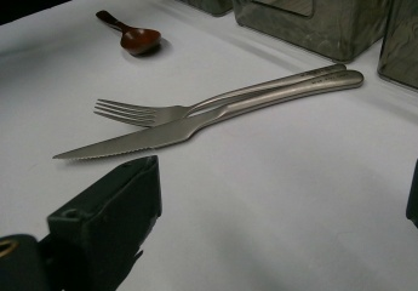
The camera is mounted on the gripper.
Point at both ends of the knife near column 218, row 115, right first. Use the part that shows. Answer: column 361, row 70 and column 57, row 167
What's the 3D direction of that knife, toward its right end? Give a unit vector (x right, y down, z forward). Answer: x=0.95, y=-0.32, z=-0.08
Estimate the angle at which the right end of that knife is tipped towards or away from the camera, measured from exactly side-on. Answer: towards by 1 degree
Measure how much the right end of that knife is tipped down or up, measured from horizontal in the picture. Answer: up by 18 degrees
